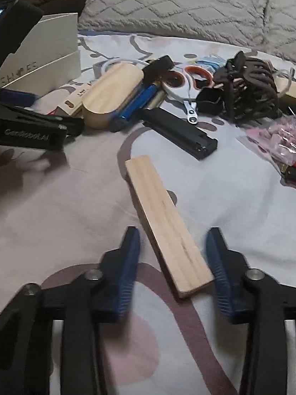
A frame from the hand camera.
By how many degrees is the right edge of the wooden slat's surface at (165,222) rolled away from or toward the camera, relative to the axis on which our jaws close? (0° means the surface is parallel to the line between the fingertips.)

1° away from the camera

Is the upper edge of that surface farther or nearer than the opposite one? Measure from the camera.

Farther

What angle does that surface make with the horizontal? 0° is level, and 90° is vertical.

3°

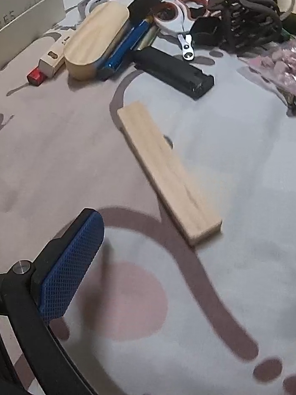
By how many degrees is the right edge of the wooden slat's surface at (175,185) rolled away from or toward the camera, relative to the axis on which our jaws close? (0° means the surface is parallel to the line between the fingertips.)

3° away from the camera

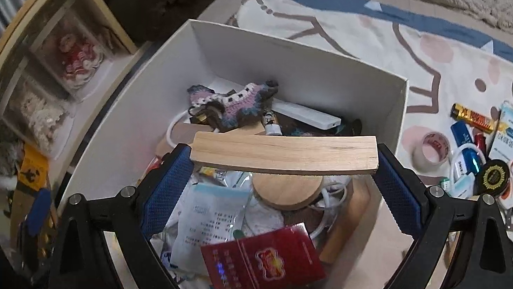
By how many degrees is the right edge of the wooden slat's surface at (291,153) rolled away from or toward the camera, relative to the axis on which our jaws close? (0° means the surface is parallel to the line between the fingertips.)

4° toward the camera

